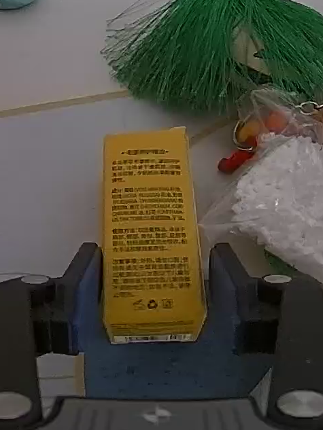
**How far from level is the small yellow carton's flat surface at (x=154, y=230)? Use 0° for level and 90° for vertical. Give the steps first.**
Normal (right, down, forward): [-0.02, -0.48, -0.88]
Up: [0.10, -0.47, -0.88]
Result: 7 deg

